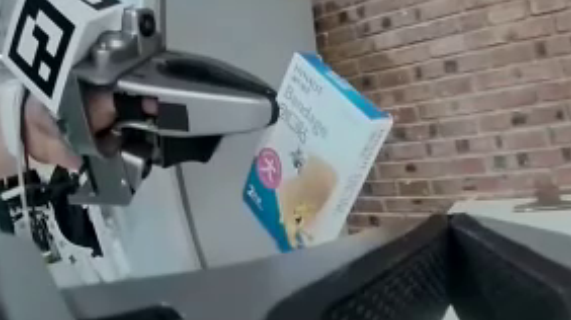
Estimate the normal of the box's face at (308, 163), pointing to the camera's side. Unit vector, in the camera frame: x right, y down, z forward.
[-0.79, 0.09, -0.61]

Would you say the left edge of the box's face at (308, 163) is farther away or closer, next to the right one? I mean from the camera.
Farther away

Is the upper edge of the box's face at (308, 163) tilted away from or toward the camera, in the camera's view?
Toward

